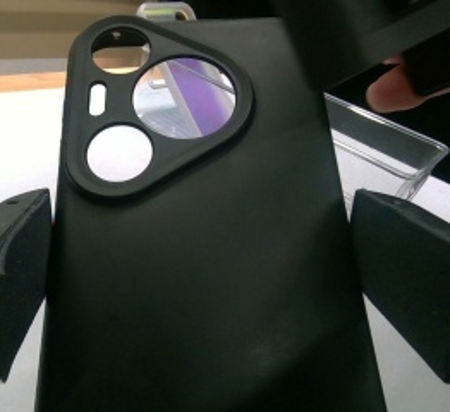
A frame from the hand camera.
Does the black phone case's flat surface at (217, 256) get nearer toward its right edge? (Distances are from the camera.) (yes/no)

no

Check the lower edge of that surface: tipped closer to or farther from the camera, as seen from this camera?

closer to the camera

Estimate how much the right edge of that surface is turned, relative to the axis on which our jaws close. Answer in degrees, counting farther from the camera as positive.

1

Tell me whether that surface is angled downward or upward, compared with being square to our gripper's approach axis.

upward

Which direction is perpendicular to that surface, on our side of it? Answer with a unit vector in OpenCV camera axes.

[0.17, -0.38, -0.91]

